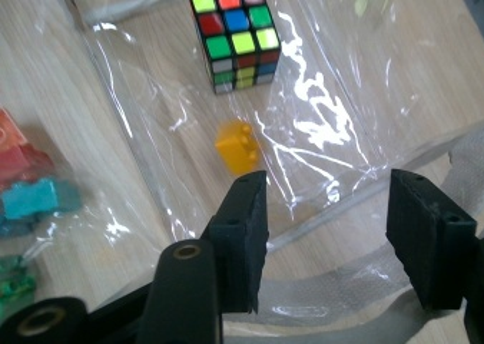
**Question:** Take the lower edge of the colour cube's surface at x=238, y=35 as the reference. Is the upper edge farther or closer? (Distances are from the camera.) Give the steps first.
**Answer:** Normal (right, down, forward): (0.03, -0.14, -0.99)
Result: farther

